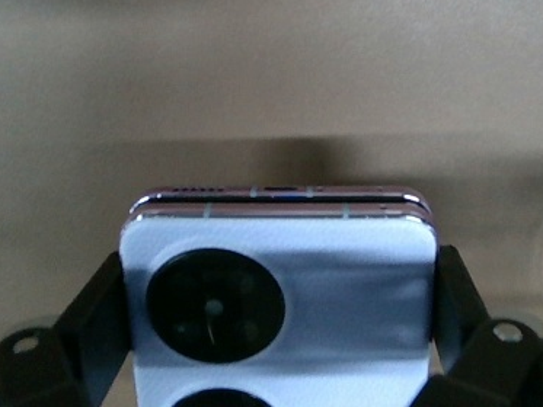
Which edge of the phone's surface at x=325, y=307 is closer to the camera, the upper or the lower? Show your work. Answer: Normal (right, down, forward): x=-0.06, y=0.43, z=-0.90
Result: the upper edge
